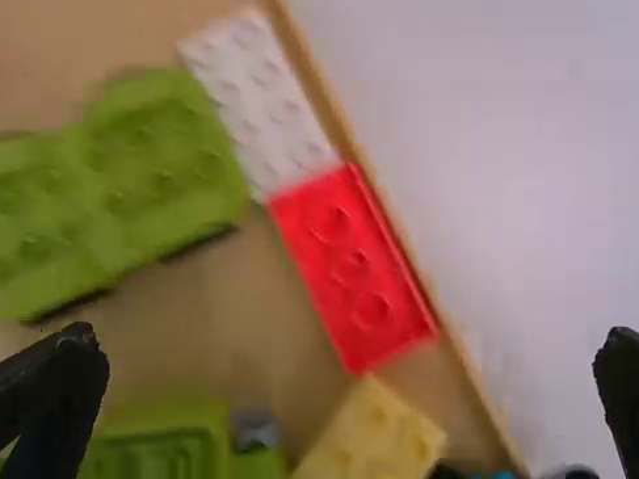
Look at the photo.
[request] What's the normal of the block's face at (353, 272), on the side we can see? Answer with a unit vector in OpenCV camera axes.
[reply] [-0.06, 0.06, -1.00]
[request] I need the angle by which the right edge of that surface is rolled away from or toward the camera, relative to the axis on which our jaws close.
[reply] toward the camera by 1 deg
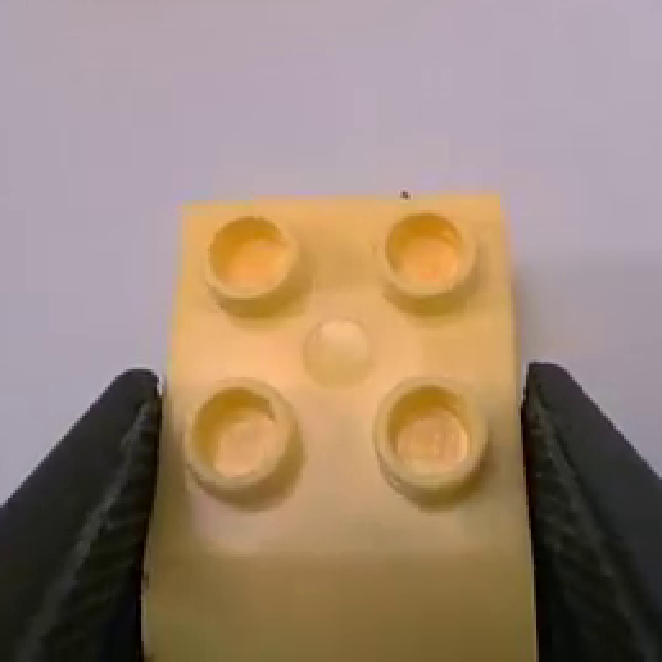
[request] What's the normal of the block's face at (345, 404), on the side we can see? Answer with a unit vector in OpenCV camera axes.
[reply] [-0.07, -0.35, -0.93]
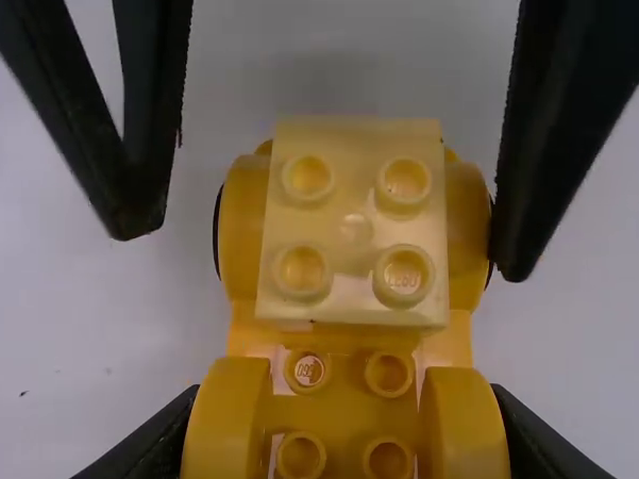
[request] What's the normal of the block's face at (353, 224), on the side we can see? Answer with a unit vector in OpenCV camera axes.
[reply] [-0.06, -0.30, -0.95]
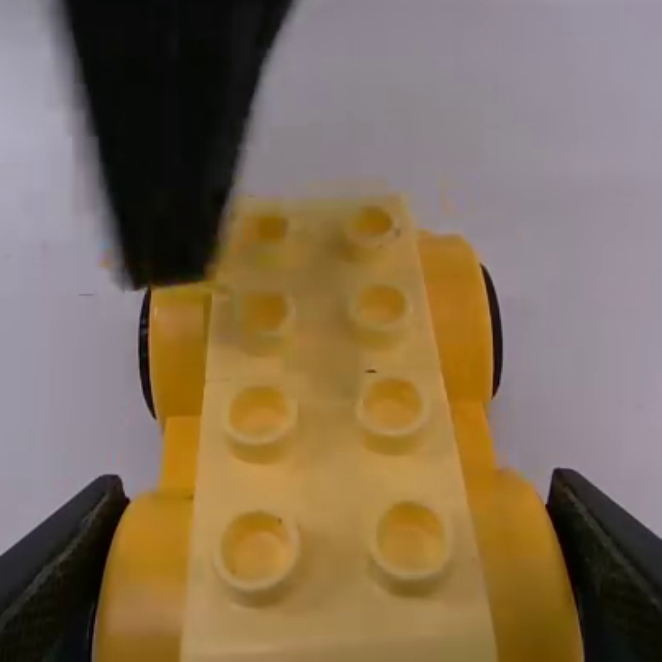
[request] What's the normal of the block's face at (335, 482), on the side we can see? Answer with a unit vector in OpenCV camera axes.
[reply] [-0.03, -0.61, -0.79]
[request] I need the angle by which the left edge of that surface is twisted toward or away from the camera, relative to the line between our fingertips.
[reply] 0 deg
